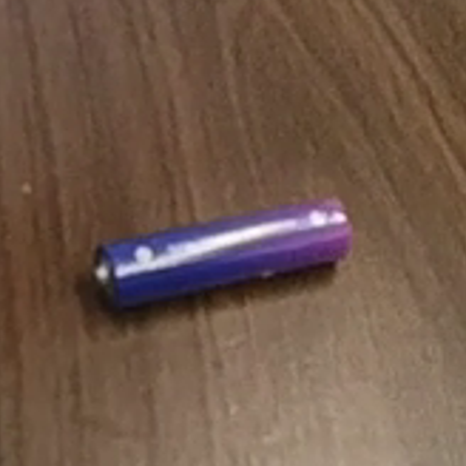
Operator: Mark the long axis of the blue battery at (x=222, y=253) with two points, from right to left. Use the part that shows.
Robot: (x=350, y=224) and (x=96, y=282)
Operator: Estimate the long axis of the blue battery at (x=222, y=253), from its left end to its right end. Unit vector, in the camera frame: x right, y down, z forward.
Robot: x=0.89, y=-0.20, z=0.40
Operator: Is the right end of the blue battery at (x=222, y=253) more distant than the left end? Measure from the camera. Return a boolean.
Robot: True
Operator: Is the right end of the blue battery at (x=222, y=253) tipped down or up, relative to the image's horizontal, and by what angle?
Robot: 13 degrees up.
